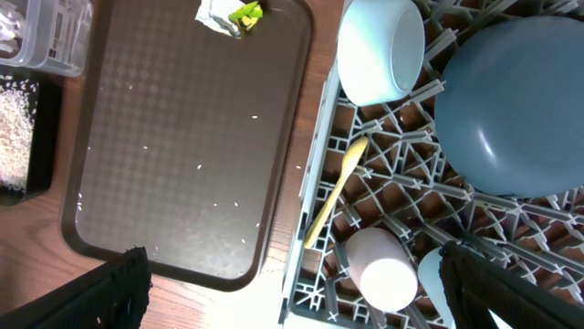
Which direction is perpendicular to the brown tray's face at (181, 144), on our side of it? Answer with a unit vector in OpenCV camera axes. (-0.07, 0.04, -1.00)
